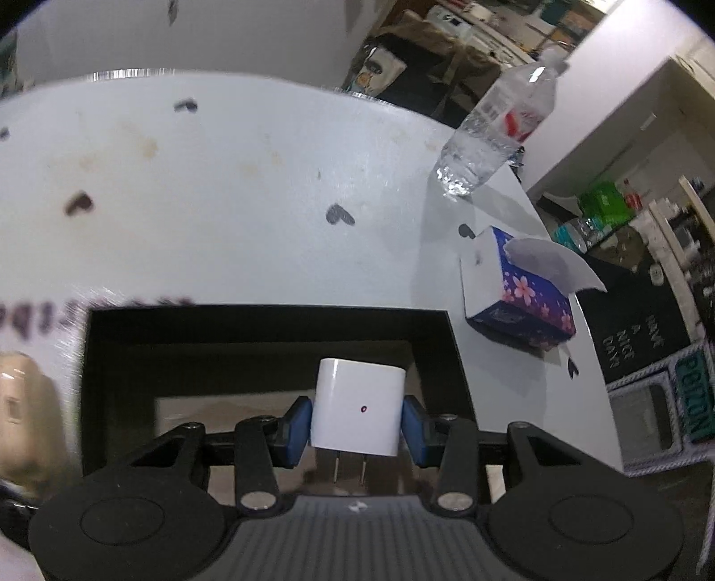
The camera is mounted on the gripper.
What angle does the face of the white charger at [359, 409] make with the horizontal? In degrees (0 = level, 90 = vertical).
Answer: 19°
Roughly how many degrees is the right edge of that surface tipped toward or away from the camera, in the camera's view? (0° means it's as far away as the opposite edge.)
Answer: away from the camera by 5°
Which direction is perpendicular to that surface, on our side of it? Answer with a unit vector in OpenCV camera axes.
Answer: x=0.09, y=-0.41, z=-0.91
